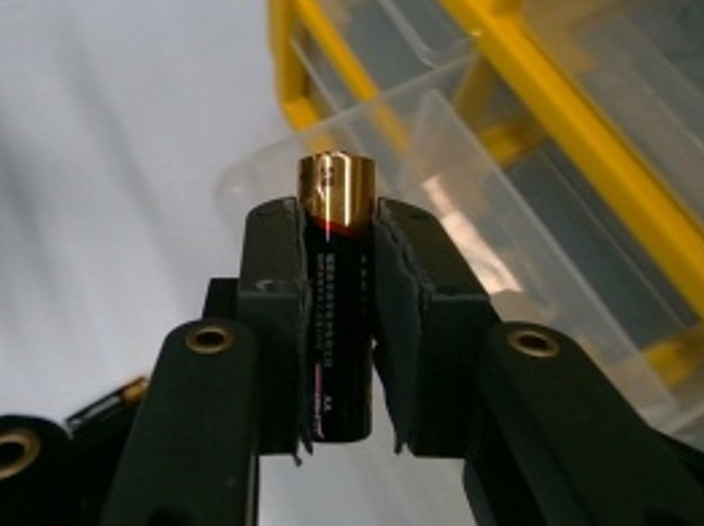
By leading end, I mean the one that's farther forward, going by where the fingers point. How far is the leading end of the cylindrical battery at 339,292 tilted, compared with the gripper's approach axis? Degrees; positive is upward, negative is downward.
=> 62
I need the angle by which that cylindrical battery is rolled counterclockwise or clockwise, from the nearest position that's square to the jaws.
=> 0°
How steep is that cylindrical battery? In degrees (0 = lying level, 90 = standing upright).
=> 15°
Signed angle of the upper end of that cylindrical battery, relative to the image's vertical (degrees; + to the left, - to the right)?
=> 1
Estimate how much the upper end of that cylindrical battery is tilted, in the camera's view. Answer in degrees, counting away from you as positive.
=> 2
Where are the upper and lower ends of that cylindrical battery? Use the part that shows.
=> 337,152 and 340,441
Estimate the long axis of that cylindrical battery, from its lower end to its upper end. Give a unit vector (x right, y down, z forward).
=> [-0.01, -1.00, 0.08]
